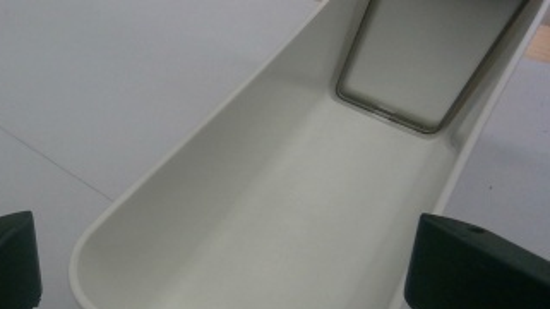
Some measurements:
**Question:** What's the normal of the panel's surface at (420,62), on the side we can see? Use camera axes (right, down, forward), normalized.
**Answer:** (-0.47, 0.43, -0.77)

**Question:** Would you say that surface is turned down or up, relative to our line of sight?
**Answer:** down

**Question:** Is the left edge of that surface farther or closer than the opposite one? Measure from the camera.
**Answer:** farther

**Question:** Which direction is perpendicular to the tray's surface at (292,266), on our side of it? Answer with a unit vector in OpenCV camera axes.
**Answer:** (0.15, -0.63, -0.76)

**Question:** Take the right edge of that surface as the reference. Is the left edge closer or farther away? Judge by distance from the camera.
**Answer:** closer

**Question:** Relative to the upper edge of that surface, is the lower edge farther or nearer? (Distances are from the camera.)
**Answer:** nearer

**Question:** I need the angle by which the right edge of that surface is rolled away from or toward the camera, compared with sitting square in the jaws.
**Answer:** toward by 3°

